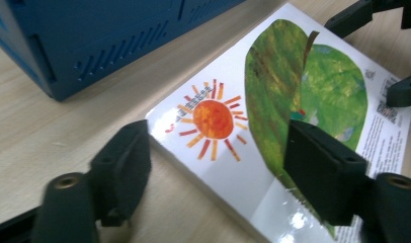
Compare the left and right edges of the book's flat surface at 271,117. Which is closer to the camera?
left

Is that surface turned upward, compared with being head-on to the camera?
yes

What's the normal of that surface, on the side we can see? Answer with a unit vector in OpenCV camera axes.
x=0.24, y=-0.46, z=-0.85

